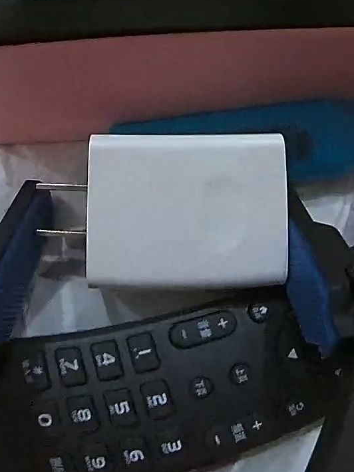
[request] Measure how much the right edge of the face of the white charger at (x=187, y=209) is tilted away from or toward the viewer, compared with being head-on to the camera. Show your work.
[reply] Normal (right, down, forward): [0.05, 0.05, -1.00]
Result: 4 degrees away
